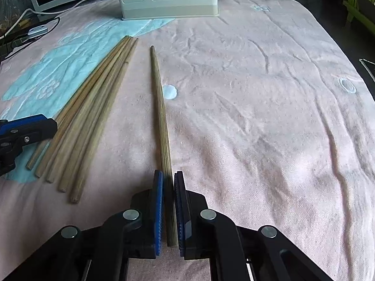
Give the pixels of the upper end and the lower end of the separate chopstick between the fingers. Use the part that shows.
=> (154, 45) and (175, 246)
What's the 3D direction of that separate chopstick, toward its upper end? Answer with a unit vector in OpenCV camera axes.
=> x=-0.16, y=-0.81, z=0.56
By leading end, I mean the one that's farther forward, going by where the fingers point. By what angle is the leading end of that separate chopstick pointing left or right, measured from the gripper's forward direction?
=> Left by 6°.
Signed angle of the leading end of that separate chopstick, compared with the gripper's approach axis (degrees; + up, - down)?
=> 36
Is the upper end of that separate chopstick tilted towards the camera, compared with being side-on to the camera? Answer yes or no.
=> No.
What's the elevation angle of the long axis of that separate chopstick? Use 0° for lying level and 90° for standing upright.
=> 0°.
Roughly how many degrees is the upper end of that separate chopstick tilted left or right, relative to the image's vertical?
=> Left by 6°.
